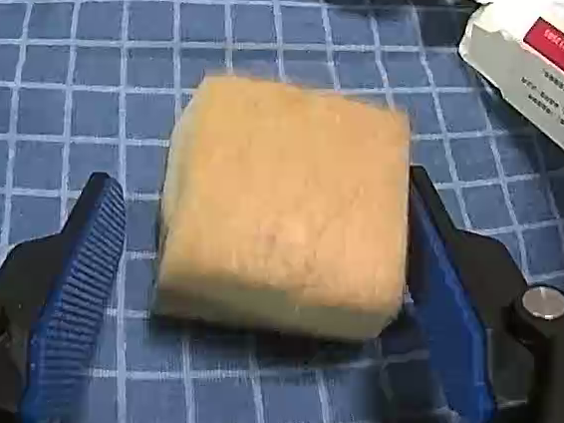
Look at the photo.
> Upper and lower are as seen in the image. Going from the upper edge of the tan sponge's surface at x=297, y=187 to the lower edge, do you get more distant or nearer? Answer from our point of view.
nearer
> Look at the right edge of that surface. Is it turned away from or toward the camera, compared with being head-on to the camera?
away from the camera
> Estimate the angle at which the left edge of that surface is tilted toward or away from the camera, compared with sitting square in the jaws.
toward the camera by 4°
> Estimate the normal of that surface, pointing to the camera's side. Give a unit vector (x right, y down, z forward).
(0.12, -0.32, -0.94)
